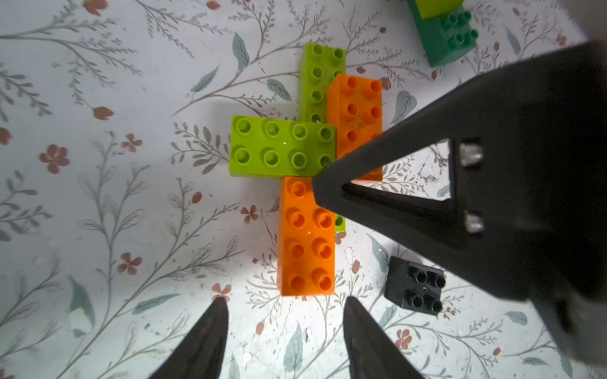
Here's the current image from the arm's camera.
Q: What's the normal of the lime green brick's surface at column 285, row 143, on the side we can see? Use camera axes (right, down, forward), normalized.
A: [0.23, -0.06, -0.97]
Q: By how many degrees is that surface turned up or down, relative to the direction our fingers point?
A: 31 degrees up
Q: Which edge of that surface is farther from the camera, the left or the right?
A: Right
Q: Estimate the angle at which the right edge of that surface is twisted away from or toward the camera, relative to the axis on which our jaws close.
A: 10 degrees away
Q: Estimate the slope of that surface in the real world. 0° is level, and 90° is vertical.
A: 1 degree
